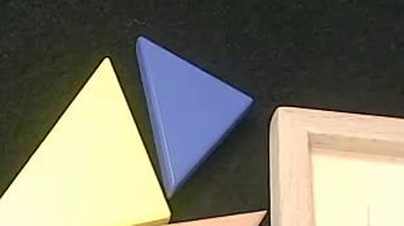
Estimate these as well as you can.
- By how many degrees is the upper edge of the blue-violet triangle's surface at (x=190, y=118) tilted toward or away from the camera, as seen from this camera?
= 34 degrees away from the camera
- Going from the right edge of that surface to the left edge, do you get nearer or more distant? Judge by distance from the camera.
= nearer
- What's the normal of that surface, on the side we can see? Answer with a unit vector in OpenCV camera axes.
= (0.23, -0.55, -0.80)
